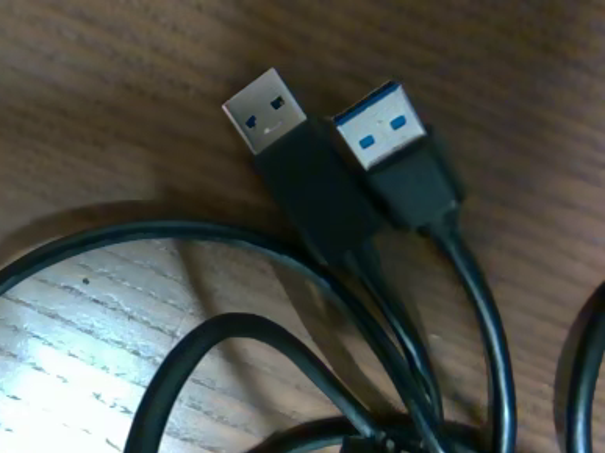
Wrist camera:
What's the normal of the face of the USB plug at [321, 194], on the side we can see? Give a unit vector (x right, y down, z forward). [0.26, 0.20, -0.94]
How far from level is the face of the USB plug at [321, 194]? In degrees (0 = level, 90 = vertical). 3°
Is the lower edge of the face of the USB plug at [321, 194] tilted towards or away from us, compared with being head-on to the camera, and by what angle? away from us by 9°
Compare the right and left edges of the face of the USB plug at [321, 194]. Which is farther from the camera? the right edge
